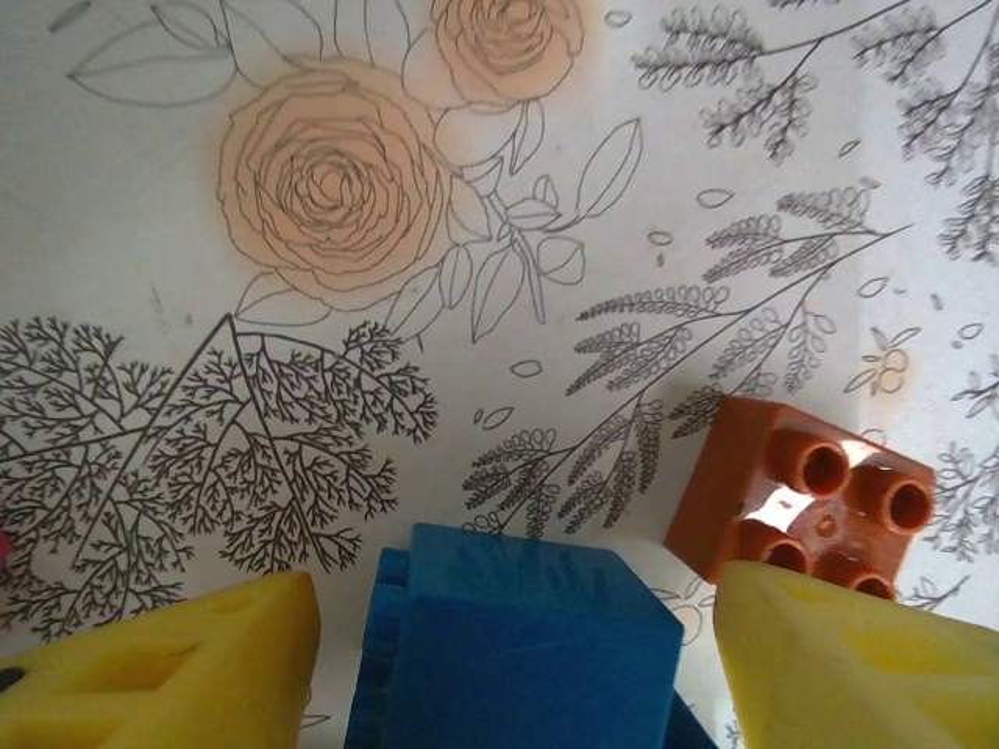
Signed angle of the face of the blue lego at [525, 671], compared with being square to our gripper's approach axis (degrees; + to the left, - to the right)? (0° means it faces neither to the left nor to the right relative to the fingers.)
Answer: -9
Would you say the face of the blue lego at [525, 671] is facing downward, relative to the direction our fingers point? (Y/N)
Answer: N
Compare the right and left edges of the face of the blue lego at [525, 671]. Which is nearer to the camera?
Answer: The left edge
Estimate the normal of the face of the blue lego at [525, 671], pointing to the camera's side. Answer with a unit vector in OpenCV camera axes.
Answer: x=0.12, y=-0.01, z=-0.99
